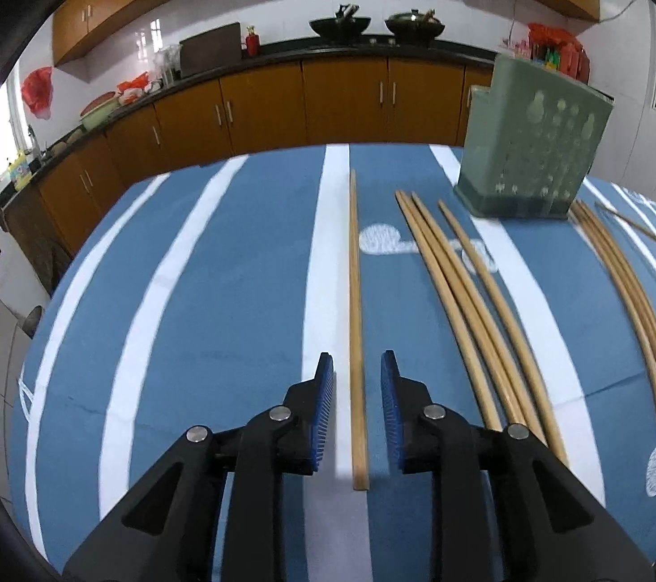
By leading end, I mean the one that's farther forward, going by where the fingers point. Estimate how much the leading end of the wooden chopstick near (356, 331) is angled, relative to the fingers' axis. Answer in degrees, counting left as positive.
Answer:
1
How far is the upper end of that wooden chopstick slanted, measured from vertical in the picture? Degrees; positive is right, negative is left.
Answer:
-1
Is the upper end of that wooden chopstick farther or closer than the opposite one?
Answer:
Farther.
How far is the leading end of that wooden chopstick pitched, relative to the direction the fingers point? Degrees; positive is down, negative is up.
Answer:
-35
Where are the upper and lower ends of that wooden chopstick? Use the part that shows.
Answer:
(352, 169) and (360, 490)
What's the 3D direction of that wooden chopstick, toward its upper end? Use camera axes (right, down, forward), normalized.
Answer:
x=0.04, y=-0.77, z=0.64
